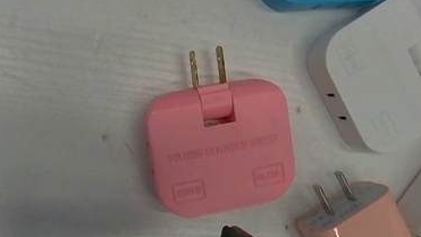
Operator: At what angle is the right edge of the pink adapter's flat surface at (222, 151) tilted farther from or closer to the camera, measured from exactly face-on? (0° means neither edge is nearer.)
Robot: Farther by 16°
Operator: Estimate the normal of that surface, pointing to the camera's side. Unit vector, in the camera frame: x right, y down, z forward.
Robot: (0.26, 0.00, -0.97)
